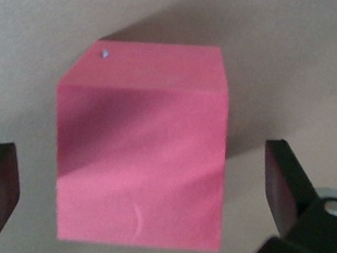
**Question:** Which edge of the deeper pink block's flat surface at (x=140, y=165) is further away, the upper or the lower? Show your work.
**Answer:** Normal (right, down, forward): x=-0.06, y=0.42, z=-0.90
Result: the lower edge

